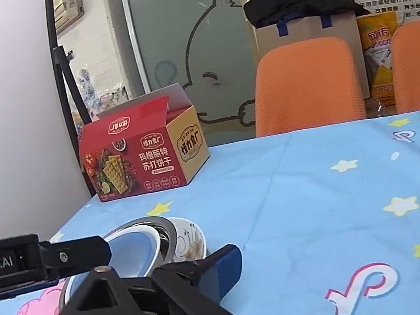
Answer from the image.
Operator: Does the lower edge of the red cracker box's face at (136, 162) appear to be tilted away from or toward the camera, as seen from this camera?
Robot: Away from the camera
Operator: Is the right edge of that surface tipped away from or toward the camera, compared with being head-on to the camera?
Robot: Toward the camera
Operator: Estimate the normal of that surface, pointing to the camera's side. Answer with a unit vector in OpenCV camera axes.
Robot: (-0.33, 0.40, -0.86)
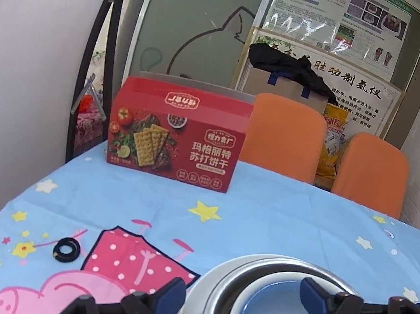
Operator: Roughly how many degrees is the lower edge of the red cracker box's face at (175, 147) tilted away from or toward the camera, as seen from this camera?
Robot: Away from the camera by 17 degrees
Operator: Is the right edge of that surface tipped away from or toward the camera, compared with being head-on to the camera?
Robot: Toward the camera
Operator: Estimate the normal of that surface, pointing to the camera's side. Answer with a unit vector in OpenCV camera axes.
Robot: (-0.14, 0.32, -0.94)
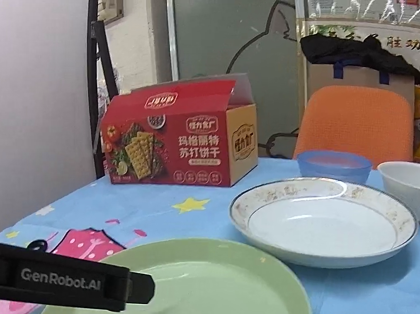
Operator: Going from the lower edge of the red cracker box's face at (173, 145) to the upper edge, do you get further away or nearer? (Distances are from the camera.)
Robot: Nearer
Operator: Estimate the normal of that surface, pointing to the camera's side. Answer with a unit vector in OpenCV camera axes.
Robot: (-0.43, 0.22, -0.87)
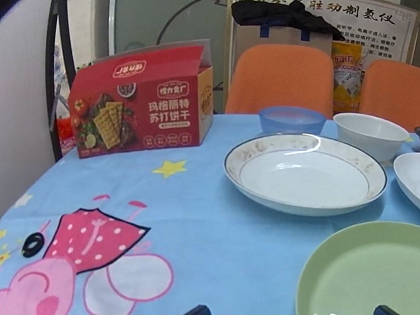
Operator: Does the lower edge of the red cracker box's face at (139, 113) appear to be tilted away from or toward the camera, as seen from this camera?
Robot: Away from the camera
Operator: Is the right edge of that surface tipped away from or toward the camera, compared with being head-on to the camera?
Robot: Toward the camera
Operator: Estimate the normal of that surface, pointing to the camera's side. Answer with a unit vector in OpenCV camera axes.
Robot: (-0.15, 0.40, -0.90)
